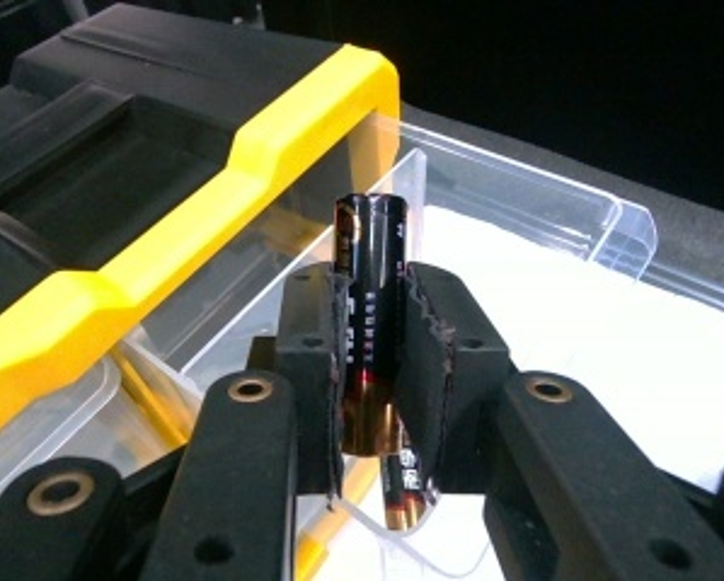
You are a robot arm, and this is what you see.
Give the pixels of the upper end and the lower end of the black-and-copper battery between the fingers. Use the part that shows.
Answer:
(x=375, y=194) and (x=369, y=454)
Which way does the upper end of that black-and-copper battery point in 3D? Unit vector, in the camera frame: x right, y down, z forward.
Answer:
x=0.02, y=-1.00, z=-0.02
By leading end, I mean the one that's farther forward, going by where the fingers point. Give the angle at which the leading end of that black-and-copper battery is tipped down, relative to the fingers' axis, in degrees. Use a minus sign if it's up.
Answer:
-73
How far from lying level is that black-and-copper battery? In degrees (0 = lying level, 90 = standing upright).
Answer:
41°.
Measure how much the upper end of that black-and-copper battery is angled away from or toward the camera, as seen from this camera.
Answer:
Toward by 5°.
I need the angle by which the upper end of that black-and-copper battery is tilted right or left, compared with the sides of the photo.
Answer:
Right by 1°.
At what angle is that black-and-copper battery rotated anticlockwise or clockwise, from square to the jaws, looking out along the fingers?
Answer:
Clockwise by 1°.
